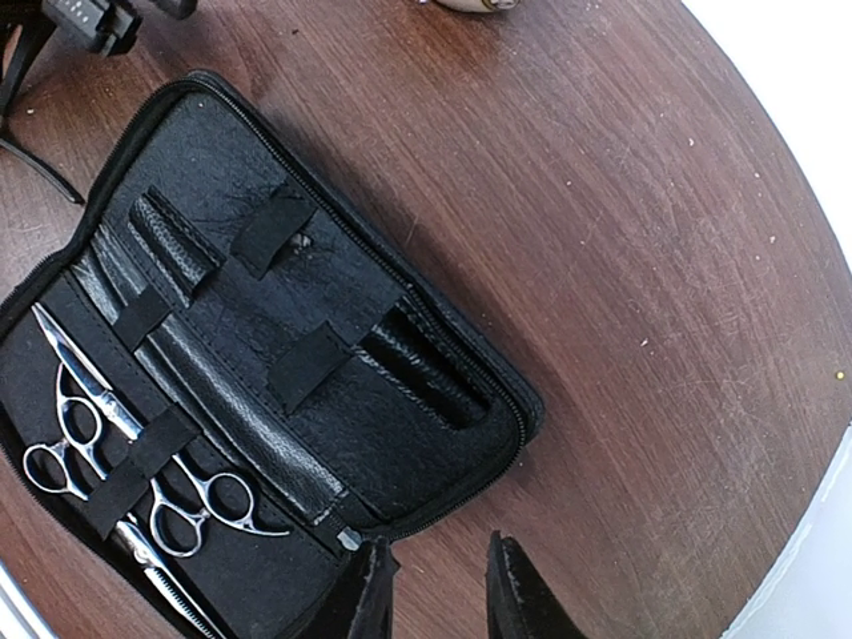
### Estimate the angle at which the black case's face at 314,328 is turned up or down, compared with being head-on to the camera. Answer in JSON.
{"direction": "down", "degrees": 14}

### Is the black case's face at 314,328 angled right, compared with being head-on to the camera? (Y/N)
N

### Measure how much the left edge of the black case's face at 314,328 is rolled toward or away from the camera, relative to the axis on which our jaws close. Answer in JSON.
{"direction": "away", "degrees": 7}

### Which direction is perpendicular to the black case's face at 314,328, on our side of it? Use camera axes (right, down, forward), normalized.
(-0.14, 0.20, -0.97)

